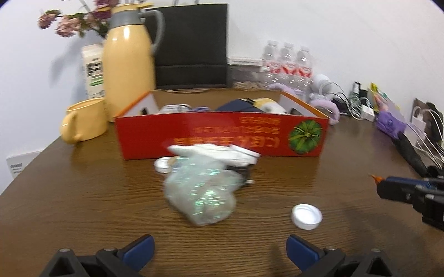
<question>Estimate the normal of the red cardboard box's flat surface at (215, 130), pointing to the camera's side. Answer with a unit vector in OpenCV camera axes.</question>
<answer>(0.08, 0.43, -0.90)</answer>
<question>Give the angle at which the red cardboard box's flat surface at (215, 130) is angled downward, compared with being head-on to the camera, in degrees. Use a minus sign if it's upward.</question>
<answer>23</answer>
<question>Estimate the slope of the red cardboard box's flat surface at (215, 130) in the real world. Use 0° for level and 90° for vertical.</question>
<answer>87 degrees</answer>
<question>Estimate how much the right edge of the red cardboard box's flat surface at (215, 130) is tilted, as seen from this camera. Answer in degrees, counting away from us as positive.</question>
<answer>4</answer>
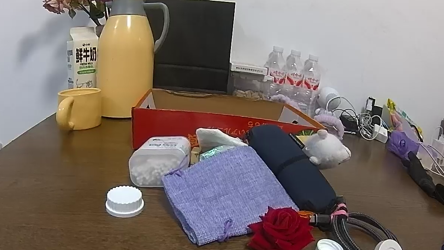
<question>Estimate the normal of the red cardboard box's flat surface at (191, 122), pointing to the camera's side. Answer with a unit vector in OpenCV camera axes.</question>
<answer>(0.12, 0.31, -0.94)</answer>
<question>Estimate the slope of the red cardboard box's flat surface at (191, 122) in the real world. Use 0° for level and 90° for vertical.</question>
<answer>87 degrees</answer>
